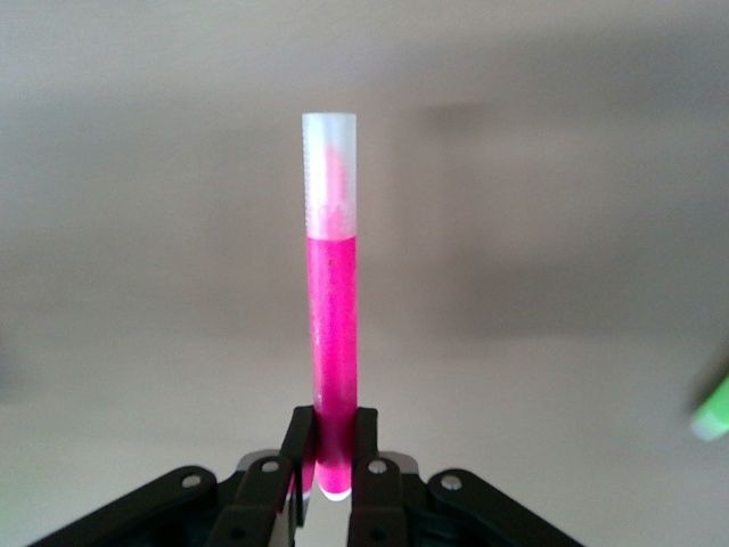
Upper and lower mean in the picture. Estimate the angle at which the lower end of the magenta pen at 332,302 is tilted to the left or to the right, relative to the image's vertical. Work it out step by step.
Ends: lower 337,499; upper 327,113
Result: Right by 1°
